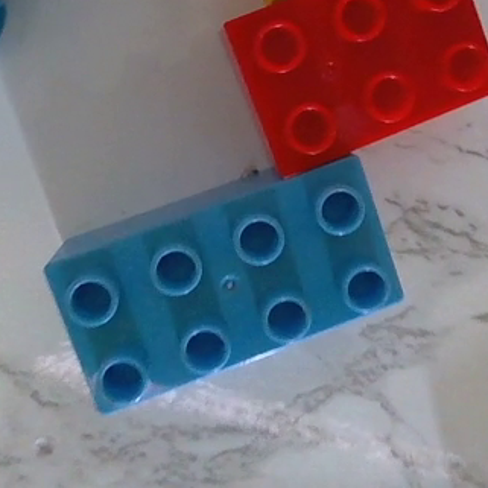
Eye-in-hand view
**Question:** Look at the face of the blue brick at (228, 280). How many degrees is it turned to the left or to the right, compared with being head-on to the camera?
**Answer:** To the right by 6 degrees.

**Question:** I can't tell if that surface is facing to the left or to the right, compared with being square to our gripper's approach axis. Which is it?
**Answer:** To the right.

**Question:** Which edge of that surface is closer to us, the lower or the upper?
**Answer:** The upper edge.

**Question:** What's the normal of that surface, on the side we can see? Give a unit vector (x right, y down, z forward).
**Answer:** x=0.12, y=0.24, z=-0.96

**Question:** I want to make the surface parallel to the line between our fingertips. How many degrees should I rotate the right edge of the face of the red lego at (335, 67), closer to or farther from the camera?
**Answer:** Turn it closer to the camera by 8 degrees.

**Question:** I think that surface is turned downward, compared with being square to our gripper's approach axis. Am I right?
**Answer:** No.

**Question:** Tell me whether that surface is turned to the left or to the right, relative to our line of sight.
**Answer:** To the right.

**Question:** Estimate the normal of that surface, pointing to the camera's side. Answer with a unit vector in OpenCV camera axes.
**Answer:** x=0.10, y=0.31, z=-0.95

